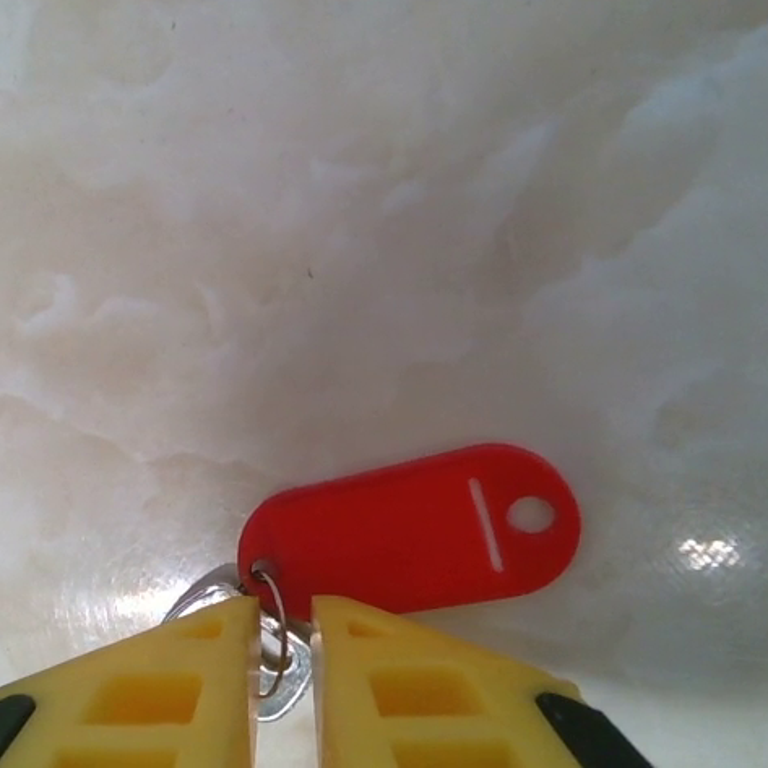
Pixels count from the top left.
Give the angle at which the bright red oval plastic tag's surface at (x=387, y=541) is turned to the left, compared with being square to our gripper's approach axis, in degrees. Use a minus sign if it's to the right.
17
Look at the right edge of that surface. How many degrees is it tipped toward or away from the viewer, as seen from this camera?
8° toward the viewer
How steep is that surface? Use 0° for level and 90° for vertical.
3°
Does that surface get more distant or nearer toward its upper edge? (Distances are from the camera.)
Nearer
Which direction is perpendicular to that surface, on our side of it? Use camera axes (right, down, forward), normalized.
x=-0.13, y=0.17, z=-0.98
